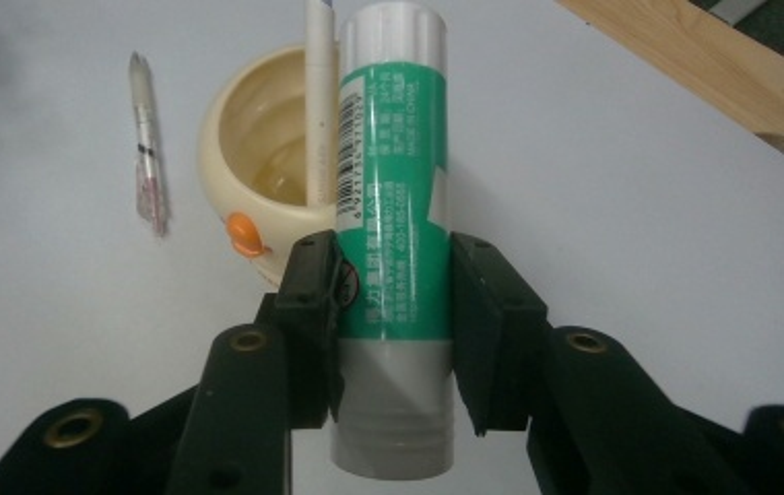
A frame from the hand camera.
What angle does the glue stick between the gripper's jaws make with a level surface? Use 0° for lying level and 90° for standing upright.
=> 15°.
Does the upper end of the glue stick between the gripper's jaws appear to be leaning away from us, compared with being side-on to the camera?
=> Yes.
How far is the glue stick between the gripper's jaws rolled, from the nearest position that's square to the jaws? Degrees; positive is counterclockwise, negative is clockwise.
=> 1
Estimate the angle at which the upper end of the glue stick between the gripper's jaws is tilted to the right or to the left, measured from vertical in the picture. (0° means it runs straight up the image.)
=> 2° to the left.
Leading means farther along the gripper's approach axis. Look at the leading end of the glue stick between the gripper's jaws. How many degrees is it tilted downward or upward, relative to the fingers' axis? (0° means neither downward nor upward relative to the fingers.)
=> 65° upward.
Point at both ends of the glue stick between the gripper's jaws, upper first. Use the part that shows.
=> (x=386, y=2) and (x=401, y=479)
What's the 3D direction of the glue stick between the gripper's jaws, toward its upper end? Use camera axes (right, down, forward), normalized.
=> (-0.03, -0.99, 0.13)
